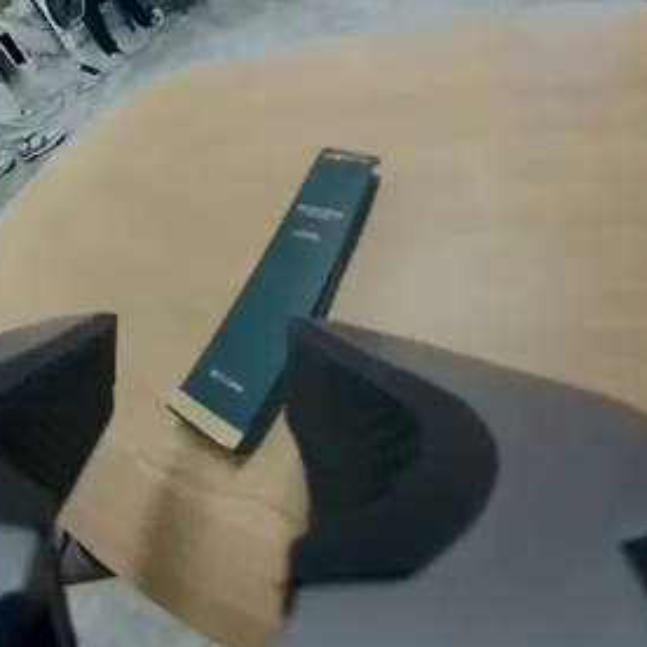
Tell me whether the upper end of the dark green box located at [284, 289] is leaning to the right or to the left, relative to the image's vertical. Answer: To the right
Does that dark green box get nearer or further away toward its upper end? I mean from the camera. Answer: Further away
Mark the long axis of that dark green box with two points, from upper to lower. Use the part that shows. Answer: [352, 148] and [198, 432]
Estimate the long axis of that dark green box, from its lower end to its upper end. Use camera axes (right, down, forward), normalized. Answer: [0.42, -0.87, 0.24]
